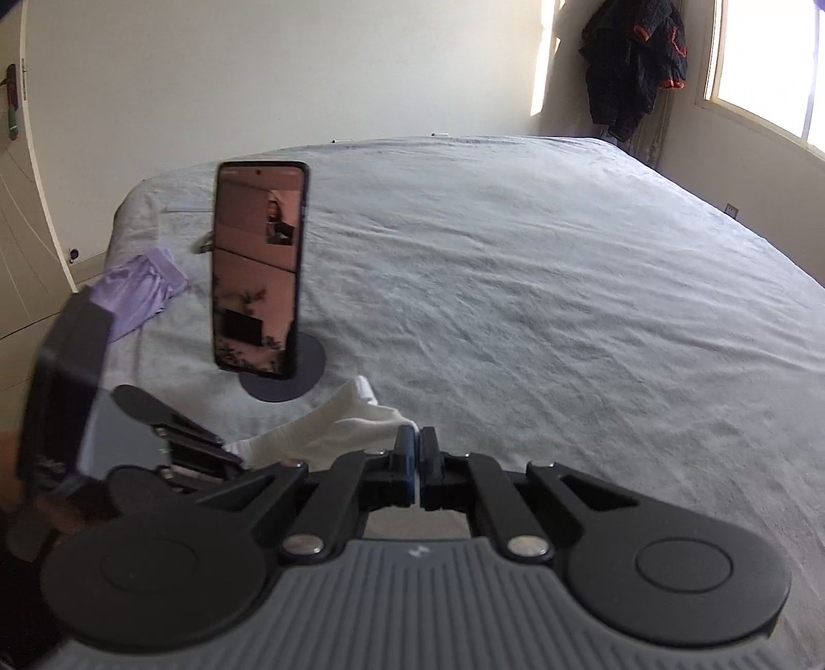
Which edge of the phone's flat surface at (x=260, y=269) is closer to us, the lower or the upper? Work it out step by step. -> Normal (right, down, forward): x=-0.06, y=0.31, z=-0.95
Result: upper
